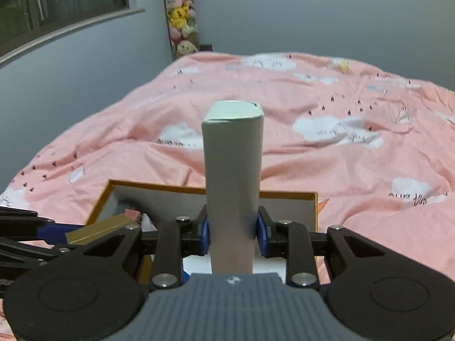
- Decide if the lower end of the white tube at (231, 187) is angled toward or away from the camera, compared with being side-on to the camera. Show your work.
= Ends: lower (231, 273); upper (231, 100)
Axis, upper to lower (right, down, forward): x=0.01, y=0.92, z=0.40
Result: Away.
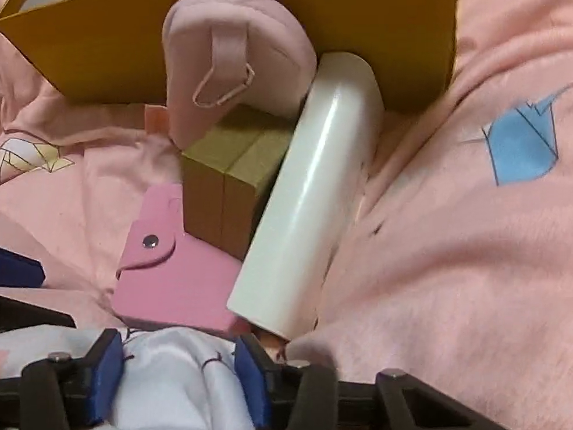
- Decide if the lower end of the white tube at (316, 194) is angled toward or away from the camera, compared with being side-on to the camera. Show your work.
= Ends: lower (263, 330); upper (360, 57)
Axis, upper to lower (right, down, forward): x=-0.35, y=0.89, z=-0.30
Result: Toward.
